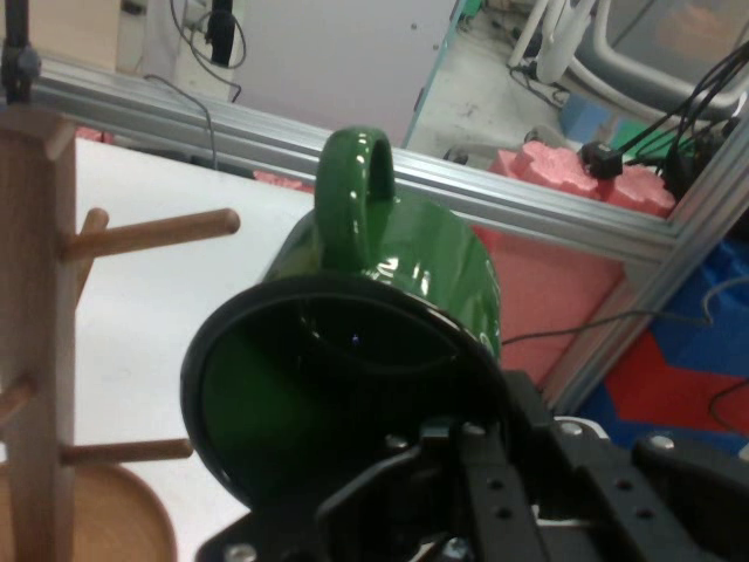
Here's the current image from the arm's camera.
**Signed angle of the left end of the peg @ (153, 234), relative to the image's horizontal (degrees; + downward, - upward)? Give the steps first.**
Ends: left (61, 251); right (239, 218)
Result: 10

